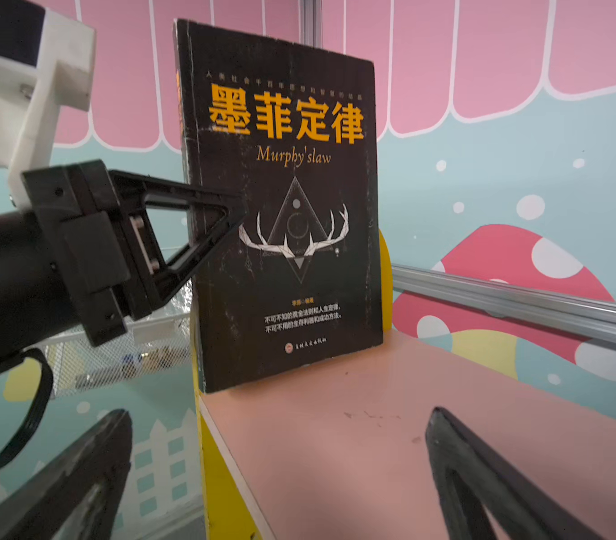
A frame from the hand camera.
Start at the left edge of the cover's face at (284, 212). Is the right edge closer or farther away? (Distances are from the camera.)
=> Farther away.
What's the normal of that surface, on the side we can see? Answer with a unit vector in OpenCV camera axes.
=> (0.52, 0.04, -0.85)
